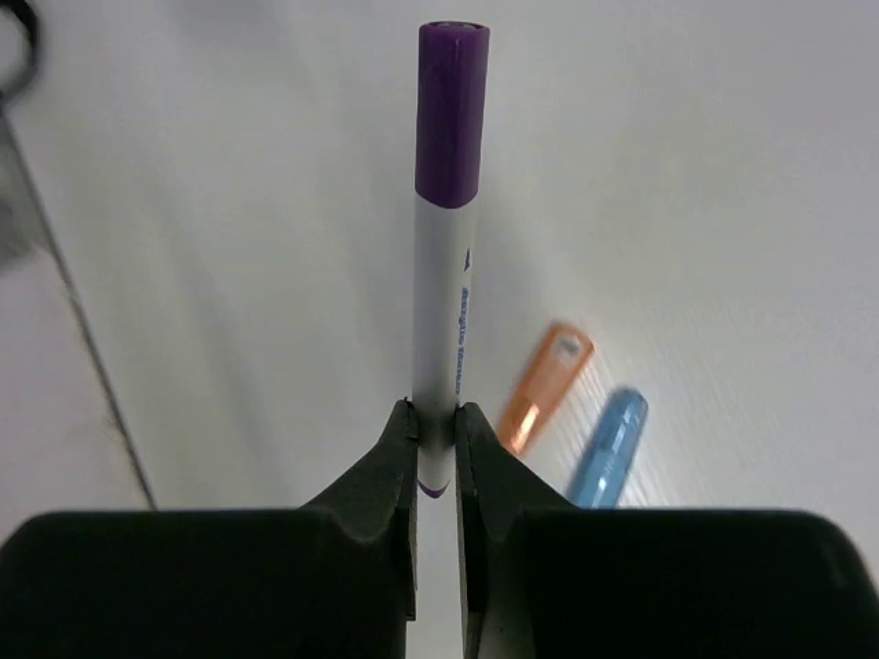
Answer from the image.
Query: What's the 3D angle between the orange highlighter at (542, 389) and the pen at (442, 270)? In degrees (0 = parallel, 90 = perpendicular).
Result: 35 deg.
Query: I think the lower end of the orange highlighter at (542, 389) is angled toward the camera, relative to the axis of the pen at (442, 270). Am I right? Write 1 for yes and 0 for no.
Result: 1
